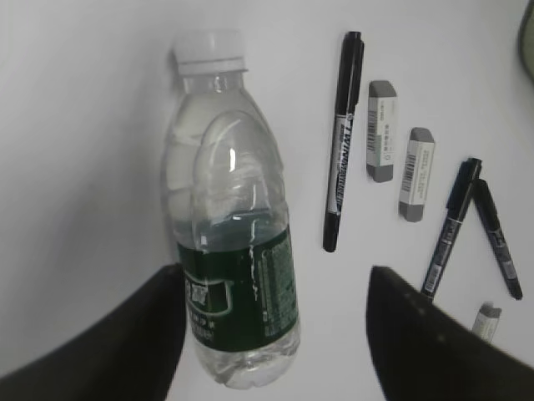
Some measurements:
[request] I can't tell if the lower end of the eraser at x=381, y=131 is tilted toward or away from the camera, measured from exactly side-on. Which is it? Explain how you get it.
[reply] Ends: lower x=379, y=181; upper x=384, y=80
Axis, upper to lower (right, down, forward): x=0.03, y=0.95, z=0.31
Result: Away.
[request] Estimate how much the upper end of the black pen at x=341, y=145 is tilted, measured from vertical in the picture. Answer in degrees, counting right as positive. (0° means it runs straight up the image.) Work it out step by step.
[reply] Ends: upper x=354, y=31; lower x=328, y=251
Result: 7
